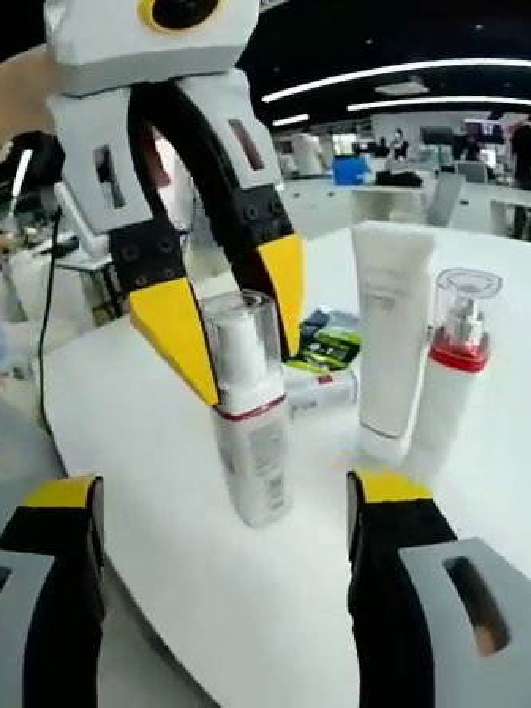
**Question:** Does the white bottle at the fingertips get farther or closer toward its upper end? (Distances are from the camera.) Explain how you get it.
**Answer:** Ends: upper (242, 291); lower (257, 527)
Axis, lower to upper (right, down, forward): x=-0.05, y=-0.91, z=-0.41
Result: closer

